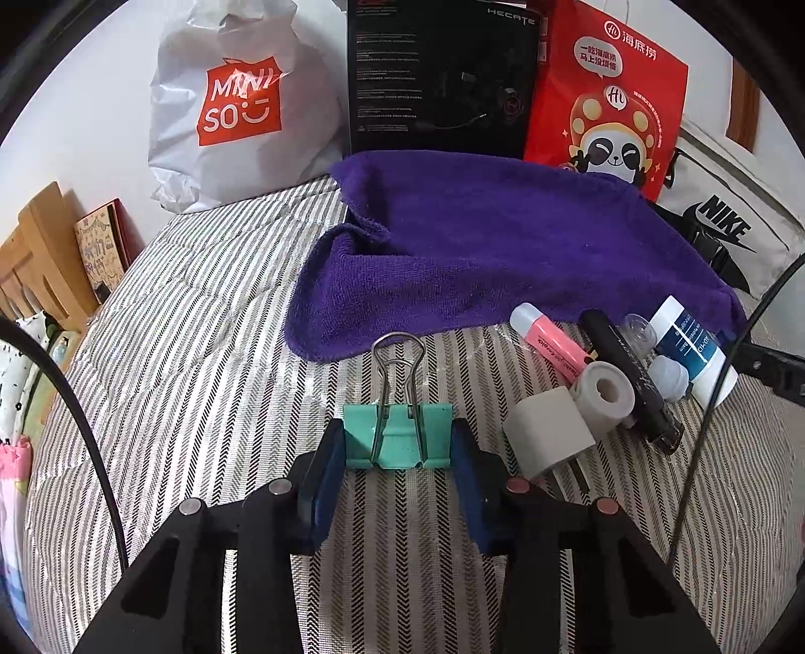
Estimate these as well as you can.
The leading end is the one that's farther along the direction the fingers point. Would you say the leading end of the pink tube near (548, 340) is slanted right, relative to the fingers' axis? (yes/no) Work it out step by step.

Ends: left (514, 309); right (581, 373)
Axis, right to left (right, down, forward): x=-0.61, y=-0.64, z=0.48
Fingers: x=-0.03, y=-0.20, z=0.98
Result: No

